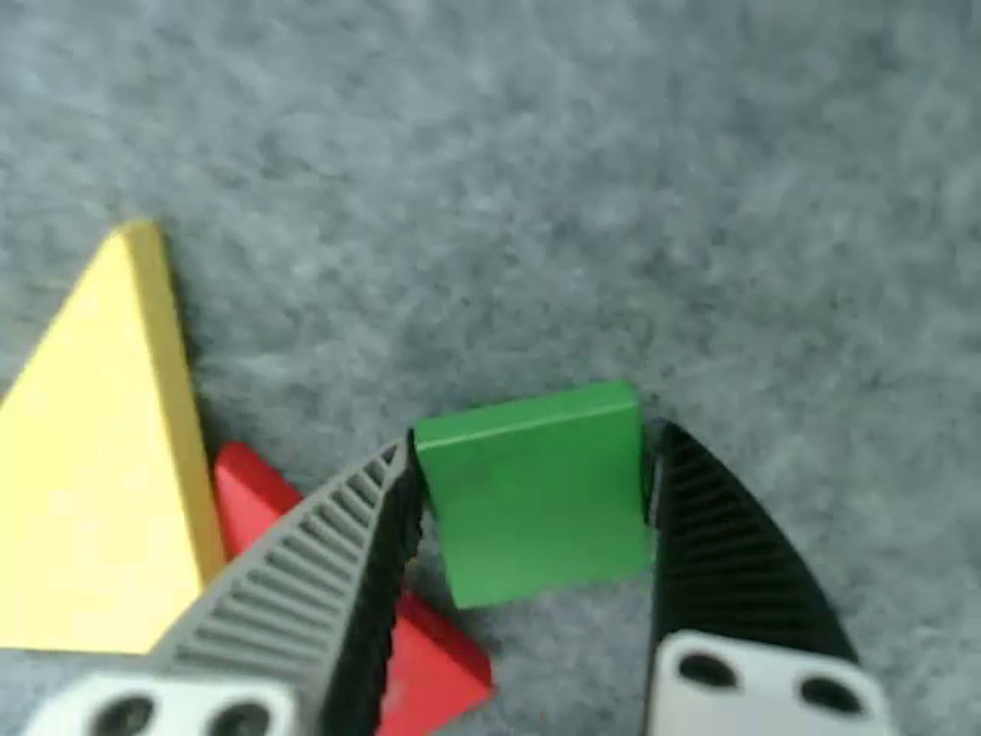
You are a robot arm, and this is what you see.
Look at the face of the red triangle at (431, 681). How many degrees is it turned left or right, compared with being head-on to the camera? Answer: 2 degrees right
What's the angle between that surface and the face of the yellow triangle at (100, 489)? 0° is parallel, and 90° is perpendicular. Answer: 9 degrees
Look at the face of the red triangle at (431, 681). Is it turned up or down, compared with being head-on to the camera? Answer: down
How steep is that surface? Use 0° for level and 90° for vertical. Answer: 2 degrees
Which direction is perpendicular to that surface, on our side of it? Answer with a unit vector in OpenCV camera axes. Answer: x=0.09, y=0.41, z=-0.91
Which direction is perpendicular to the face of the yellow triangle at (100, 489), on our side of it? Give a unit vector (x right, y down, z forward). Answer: x=0.00, y=0.30, z=-0.95
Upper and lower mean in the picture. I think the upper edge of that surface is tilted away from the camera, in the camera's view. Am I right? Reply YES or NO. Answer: NO
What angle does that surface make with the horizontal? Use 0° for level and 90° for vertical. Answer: 8 degrees
